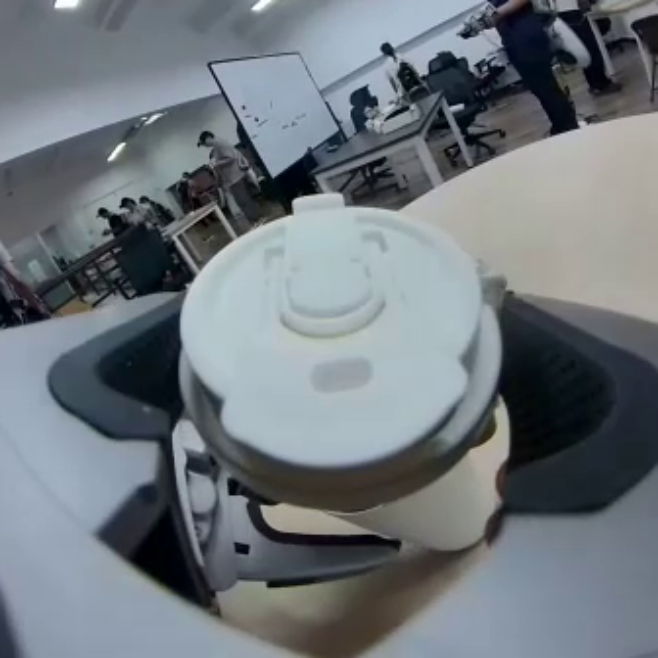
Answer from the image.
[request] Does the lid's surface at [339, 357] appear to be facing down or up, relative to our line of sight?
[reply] up
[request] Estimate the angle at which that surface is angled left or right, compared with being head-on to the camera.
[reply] 5 degrees left
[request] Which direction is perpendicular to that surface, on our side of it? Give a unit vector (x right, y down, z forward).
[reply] (-0.10, -0.52, -0.85)
